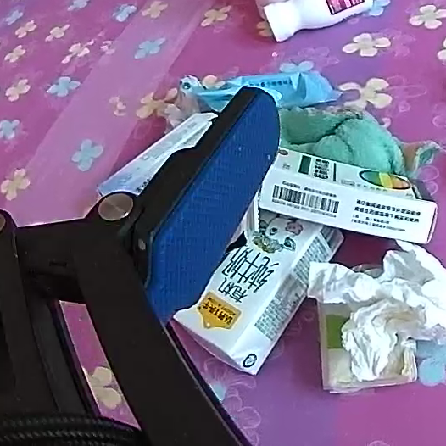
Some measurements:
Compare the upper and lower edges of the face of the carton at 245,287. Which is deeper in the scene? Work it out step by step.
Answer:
Normal (right, down, forward): [-0.31, -0.55, -0.78]
Result: upper
